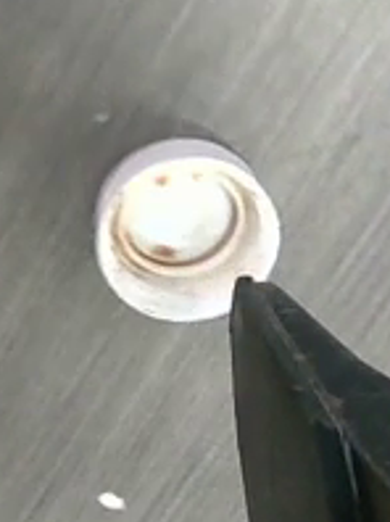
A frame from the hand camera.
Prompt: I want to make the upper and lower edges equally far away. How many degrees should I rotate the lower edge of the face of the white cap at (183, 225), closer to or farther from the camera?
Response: Turn it closer to the camera by 28°.

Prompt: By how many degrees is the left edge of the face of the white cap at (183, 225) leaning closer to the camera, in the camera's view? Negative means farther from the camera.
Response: 4

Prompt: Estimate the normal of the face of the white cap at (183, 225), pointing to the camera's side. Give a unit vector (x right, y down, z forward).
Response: x=0.07, y=0.50, z=-0.86

